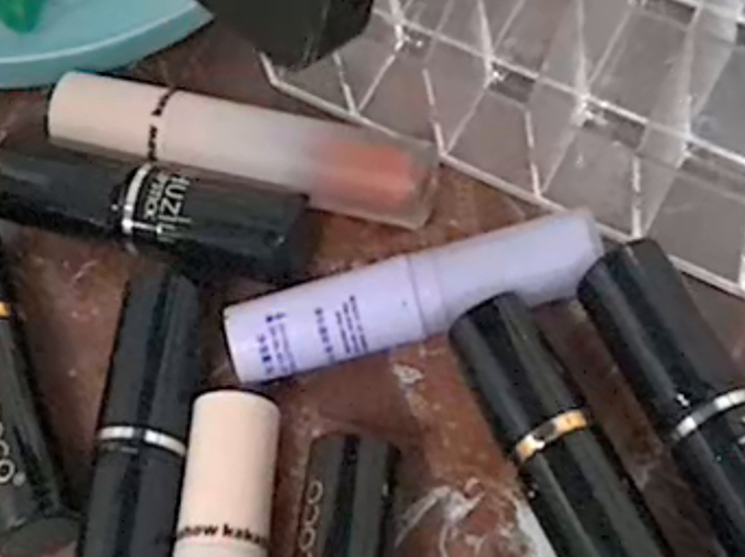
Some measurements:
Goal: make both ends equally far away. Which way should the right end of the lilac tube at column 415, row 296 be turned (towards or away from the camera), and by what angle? Turn it 1° towards the camera.
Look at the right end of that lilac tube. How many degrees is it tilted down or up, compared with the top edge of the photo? 17° up.
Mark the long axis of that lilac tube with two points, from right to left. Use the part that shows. column 603, row 237 and column 230, row 354
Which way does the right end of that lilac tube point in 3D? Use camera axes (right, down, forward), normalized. [0.96, -0.28, 0.00]
